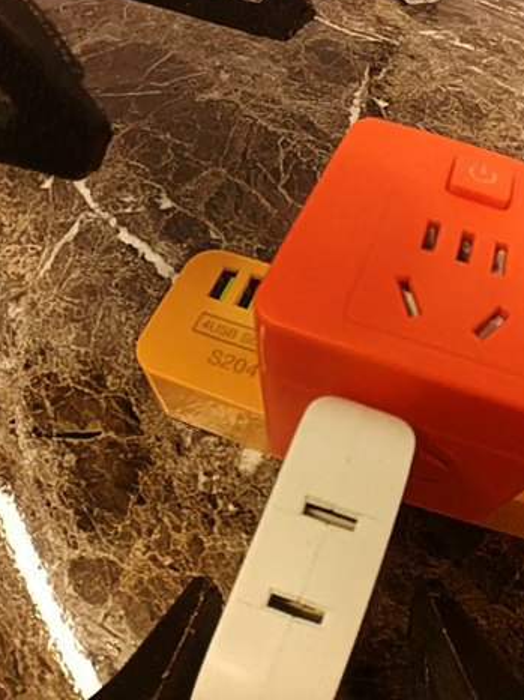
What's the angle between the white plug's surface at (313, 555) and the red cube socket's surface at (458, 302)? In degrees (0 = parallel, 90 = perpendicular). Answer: 2 degrees
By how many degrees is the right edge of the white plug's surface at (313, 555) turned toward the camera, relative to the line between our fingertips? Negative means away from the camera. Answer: -3
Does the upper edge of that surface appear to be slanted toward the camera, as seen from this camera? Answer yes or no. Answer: no
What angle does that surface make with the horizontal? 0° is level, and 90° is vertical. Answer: 0 degrees
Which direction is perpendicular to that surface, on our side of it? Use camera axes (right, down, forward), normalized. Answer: [-0.05, -0.53, -0.84]
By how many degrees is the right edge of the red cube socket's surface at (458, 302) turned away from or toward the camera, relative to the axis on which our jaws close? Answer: away by 2 degrees
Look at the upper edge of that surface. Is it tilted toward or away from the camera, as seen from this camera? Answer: away
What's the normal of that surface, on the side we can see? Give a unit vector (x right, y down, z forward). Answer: [-0.07, -0.51, -0.86]
